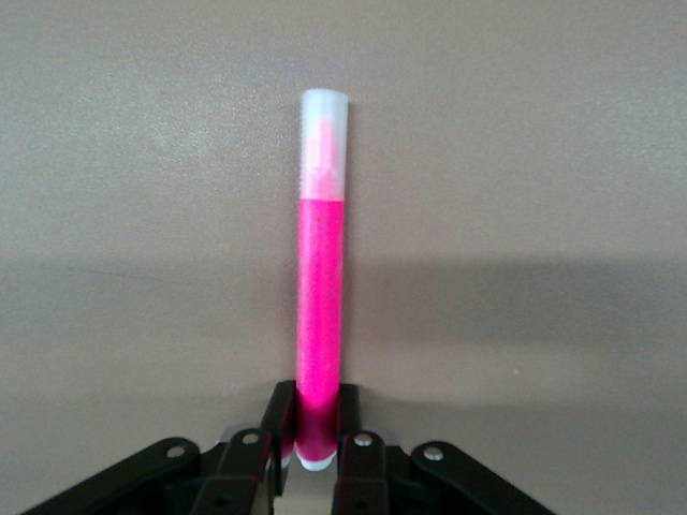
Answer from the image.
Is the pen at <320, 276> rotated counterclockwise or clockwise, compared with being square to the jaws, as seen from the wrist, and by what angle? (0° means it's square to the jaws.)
2° clockwise

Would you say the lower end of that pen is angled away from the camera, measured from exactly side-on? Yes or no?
yes

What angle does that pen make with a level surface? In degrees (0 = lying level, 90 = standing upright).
1°

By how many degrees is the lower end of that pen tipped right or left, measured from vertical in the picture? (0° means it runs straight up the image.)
1° left

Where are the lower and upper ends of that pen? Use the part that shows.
<318, 470> and <323, 89>

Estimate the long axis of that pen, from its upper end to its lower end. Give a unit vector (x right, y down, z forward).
[-0.02, 1.00, 0.08]

